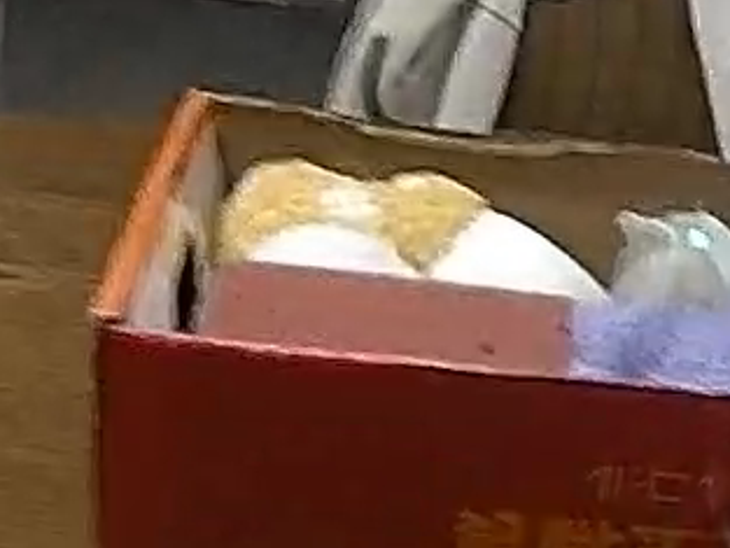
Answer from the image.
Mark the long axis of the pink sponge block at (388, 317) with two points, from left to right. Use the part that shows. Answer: (202, 295) and (573, 340)
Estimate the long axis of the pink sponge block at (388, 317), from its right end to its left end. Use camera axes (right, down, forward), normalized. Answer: x=-0.99, y=-0.12, z=0.01
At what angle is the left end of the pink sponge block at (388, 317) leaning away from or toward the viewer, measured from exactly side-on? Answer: 1 degree toward
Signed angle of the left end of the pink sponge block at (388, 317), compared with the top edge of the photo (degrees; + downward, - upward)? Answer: -7
